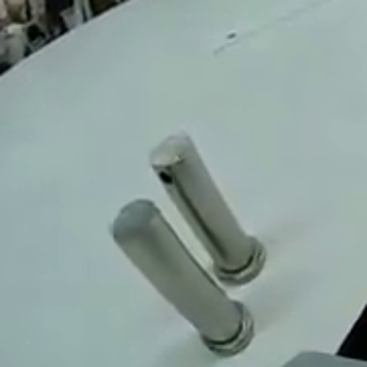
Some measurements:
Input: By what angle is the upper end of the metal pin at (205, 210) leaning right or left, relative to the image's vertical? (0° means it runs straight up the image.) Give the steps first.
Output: Ends: upper (165, 139); lower (252, 278)
Result: left by 32°
